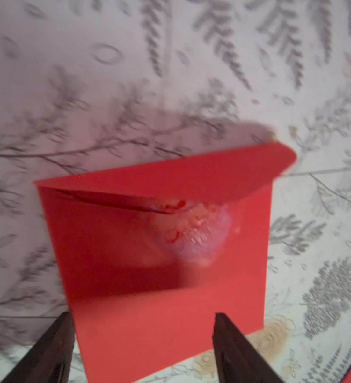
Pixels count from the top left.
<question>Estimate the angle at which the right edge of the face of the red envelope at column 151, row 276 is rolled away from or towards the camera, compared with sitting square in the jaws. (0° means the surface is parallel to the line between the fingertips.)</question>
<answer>away from the camera by 17°</answer>
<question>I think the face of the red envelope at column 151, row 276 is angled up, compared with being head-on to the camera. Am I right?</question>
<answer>no</answer>
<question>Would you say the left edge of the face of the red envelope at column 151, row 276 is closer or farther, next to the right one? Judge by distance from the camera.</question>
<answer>closer</answer>
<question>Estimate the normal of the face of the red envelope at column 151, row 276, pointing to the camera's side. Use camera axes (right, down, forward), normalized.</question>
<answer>[0.41, 0.23, -0.88]</answer>
